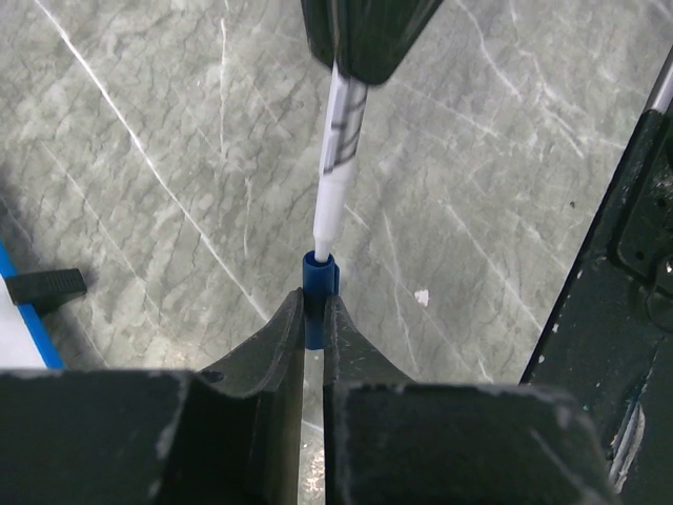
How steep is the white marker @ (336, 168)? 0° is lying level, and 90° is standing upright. 48°
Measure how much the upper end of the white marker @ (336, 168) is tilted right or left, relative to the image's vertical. 11° right
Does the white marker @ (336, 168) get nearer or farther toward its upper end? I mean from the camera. Nearer
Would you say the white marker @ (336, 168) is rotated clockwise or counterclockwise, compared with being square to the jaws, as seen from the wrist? Clockwise
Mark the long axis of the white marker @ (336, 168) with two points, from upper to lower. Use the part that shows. (355, 67) and (318, 261)
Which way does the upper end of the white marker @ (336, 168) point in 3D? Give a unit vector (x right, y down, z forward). [0.17, -0.80, -0.57]
